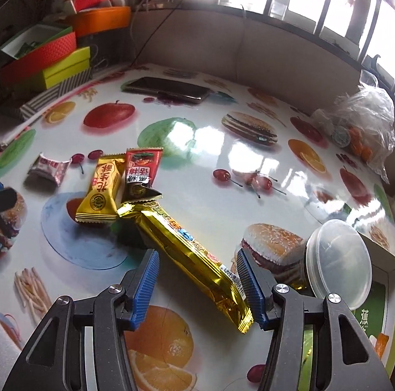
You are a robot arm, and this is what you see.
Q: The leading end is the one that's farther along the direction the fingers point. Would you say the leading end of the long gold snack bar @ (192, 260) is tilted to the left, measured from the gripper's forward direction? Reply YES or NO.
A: YES
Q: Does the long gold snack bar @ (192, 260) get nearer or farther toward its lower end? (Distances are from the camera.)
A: nearer
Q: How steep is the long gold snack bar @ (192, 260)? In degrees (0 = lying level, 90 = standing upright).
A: 3°
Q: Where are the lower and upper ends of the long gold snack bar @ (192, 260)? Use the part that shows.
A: (256, 321) and (132, 194)
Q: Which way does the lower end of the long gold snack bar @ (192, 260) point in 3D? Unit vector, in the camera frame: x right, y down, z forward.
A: x=0.69, y=0.61, z=-0.39
